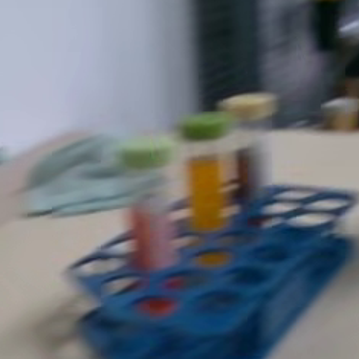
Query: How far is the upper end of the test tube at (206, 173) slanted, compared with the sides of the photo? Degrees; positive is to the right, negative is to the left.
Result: -1
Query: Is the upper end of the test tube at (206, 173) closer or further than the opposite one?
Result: Closer.
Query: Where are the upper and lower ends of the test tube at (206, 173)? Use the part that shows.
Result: (204, 113) and (207, 231)
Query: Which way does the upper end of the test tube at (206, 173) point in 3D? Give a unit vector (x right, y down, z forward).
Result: (-0.05, -0.94, -0.33)
